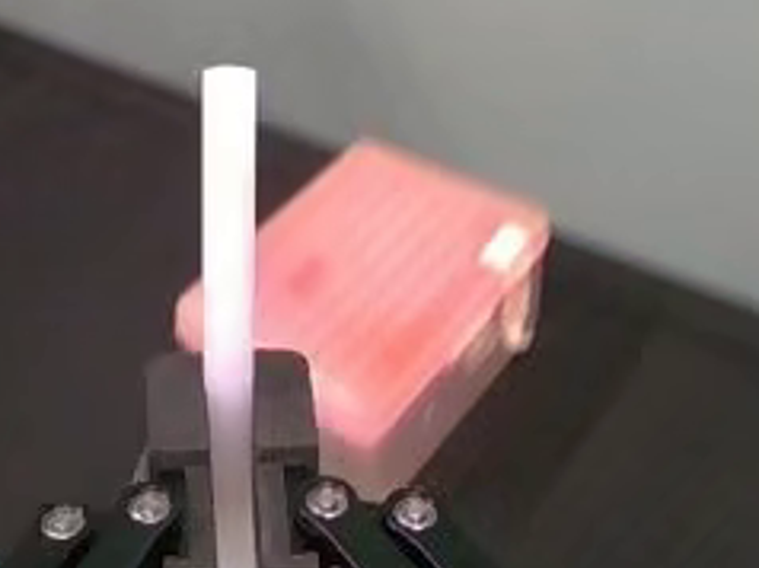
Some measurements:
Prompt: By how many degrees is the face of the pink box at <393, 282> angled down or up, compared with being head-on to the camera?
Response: 45° up

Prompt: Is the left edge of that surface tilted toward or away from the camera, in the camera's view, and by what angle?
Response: 1° toward the camera

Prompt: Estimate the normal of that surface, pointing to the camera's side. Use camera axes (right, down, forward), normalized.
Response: x=0.00, y=-0.71, z=-0.71

